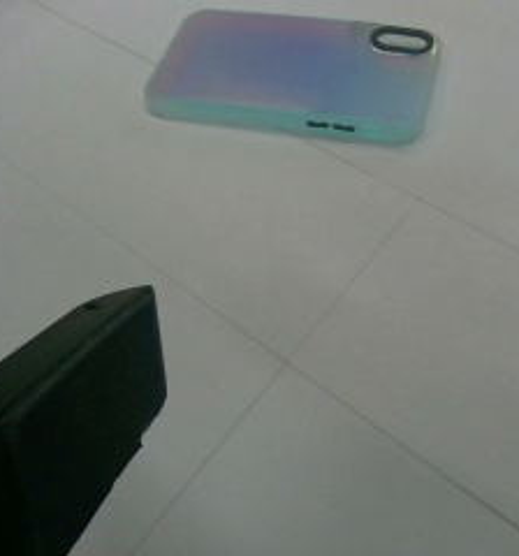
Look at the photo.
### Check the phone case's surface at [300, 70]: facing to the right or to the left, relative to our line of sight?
Left

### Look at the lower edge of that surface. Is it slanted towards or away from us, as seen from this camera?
Towards

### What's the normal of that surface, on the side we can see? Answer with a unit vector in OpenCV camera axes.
[-0.24, -0.47, -0.85]

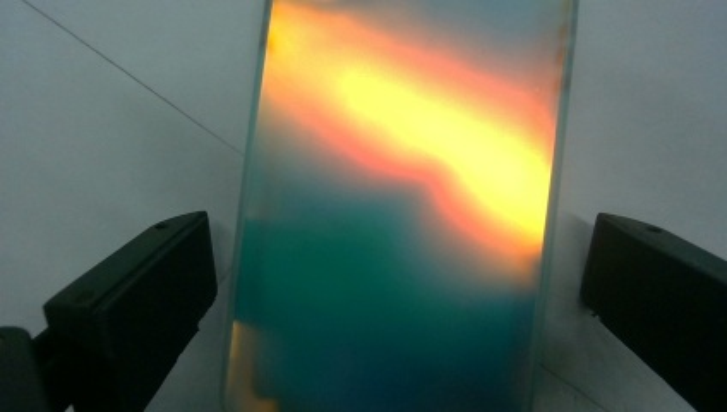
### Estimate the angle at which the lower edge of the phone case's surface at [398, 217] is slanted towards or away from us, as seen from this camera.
0°

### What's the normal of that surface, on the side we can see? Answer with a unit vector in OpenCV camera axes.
[-0.06, -0.03, -1.00]

